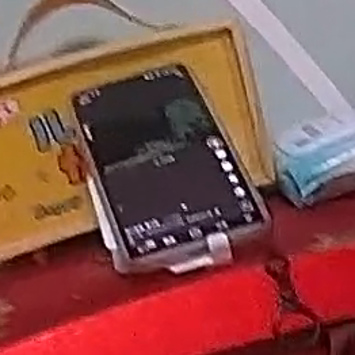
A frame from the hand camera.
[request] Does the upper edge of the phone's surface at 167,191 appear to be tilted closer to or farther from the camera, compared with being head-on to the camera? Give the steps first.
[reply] Normal (right, down, forward): x=-0.14, y=-0.67, z=-0.73
Result: Farther from the camera.
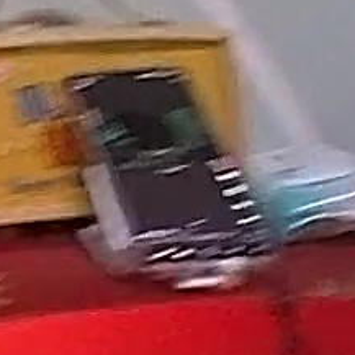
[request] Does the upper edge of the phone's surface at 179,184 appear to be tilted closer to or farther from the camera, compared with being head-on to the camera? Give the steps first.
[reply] Normal (right, down, forward): x=0.09, y=-0.68, z=-0.73
Result: Farther from the camera.
